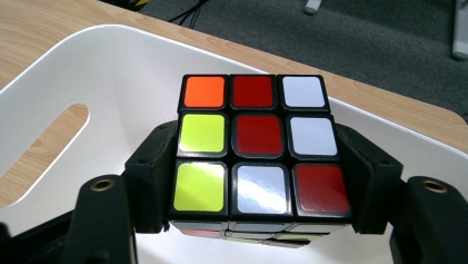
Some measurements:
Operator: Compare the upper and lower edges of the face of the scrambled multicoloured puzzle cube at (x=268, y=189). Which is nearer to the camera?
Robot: Lower.
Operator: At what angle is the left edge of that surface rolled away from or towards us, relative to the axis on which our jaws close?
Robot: 1° away.
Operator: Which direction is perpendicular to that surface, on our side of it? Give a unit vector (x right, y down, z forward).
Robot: [0.00, -0.48, -0.88]
